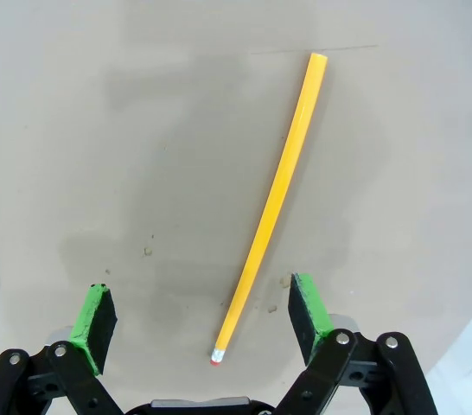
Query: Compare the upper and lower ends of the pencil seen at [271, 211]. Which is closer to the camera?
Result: the upper end
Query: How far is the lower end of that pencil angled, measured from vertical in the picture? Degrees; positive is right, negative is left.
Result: -19
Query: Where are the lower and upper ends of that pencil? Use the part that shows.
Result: [211, 364] and [319, 54]
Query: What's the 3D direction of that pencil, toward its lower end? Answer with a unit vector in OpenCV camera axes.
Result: x=-0.26, y=0.88, z=0.40
